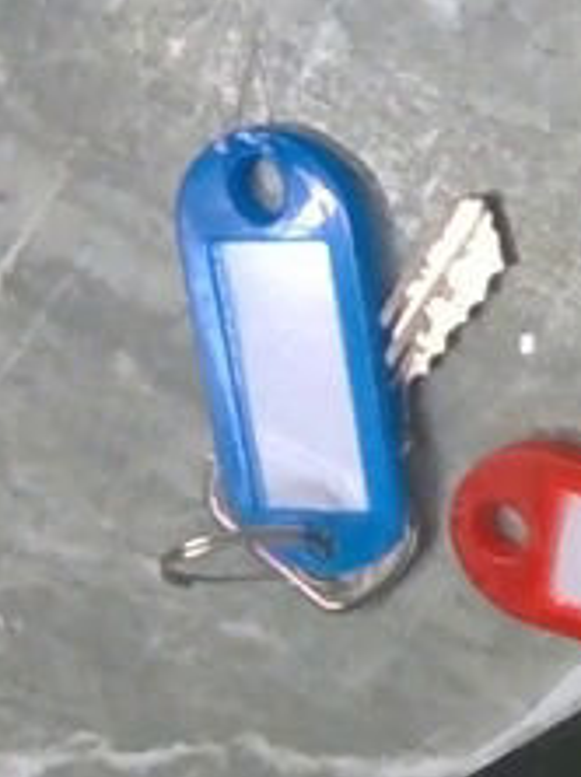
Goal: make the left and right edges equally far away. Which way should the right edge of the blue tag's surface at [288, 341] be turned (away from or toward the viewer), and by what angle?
Turn it away from the viewer by 37 degrees
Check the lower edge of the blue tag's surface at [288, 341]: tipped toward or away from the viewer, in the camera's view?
Away
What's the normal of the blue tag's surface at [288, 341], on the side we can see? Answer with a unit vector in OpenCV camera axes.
[-0.58, 0.27, -0.77]
